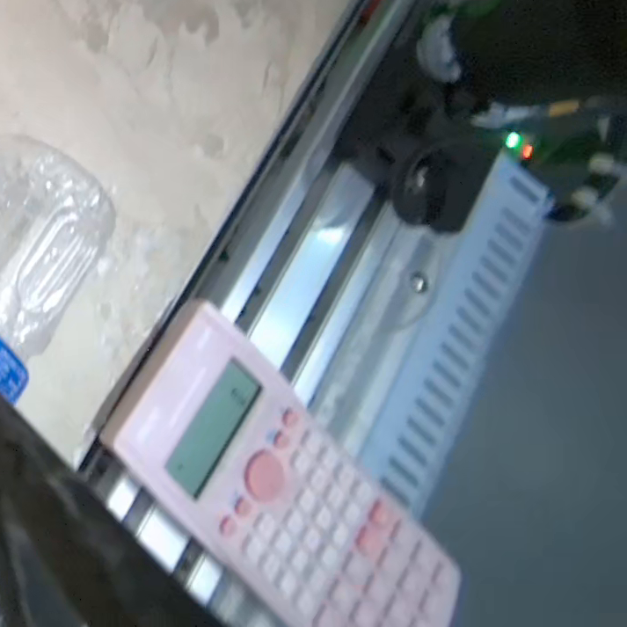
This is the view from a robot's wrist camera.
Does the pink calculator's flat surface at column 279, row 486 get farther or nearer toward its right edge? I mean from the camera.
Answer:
Farther
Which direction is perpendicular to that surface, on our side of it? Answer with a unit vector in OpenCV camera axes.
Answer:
x=0.78, y=0.02, z=-0.63
